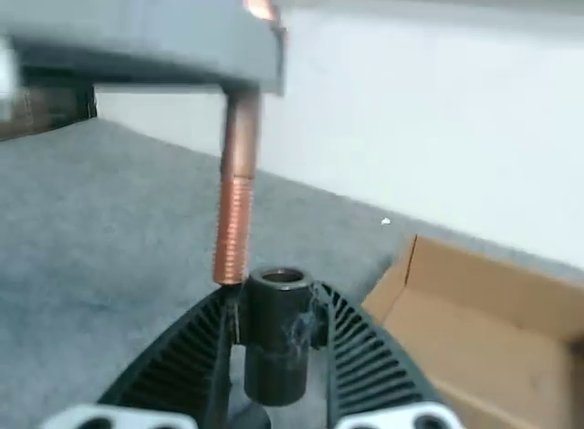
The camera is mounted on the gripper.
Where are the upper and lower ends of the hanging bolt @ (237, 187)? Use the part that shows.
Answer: (245, 87) and (229, 284)
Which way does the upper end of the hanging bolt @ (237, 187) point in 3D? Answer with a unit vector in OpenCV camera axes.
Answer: [0.08, -1.00, -0.04]
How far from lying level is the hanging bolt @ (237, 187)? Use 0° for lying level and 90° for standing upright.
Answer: 65°
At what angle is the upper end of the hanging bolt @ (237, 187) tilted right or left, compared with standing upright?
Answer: right by 5°
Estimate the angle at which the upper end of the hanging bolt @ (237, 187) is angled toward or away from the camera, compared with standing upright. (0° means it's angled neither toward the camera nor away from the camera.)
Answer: away by 25°
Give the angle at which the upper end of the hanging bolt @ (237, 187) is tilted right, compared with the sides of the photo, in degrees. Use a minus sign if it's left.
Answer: 5
